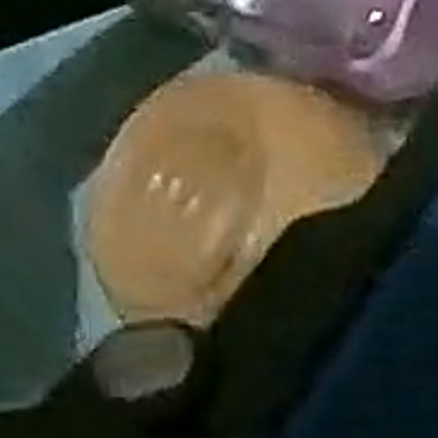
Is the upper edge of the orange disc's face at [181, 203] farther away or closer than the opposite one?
Farther away
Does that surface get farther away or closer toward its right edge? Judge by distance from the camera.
Closer
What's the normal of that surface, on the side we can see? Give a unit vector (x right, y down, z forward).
(-0.63, -0.35, -0.69)
